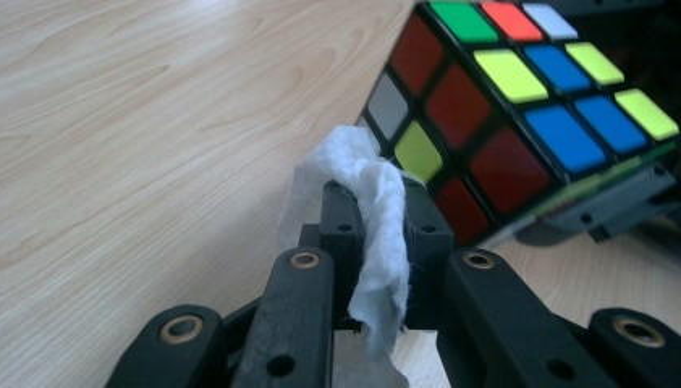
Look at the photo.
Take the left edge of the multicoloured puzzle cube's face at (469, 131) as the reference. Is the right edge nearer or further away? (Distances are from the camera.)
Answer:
Nearer.
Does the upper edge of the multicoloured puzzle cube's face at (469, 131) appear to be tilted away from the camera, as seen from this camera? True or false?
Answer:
False.
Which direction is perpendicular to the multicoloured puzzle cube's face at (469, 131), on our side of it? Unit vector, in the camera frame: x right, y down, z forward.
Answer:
[-0.87, 0.26, -0.42]
